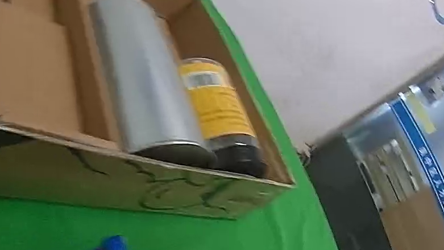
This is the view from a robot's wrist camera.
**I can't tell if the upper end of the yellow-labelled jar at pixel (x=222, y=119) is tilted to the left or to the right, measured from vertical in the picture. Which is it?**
to the left

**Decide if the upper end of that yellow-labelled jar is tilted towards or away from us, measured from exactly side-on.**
away from us

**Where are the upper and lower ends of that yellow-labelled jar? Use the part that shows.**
(x=194, y=54) and (x=248, y=184)

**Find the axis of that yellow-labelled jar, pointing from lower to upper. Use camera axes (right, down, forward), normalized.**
[-0.34, -0.86, 0.38]

